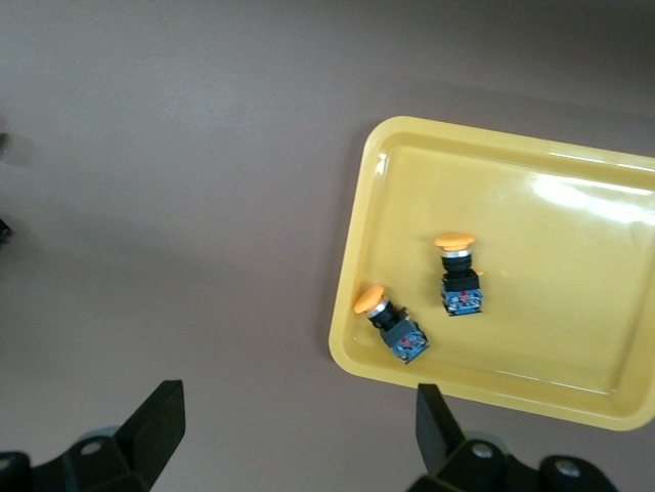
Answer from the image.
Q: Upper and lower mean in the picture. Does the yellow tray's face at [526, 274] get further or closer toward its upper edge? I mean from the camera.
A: Closer
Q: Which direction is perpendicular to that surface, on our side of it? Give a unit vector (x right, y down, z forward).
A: (-0.12, 0.15, -0.98)
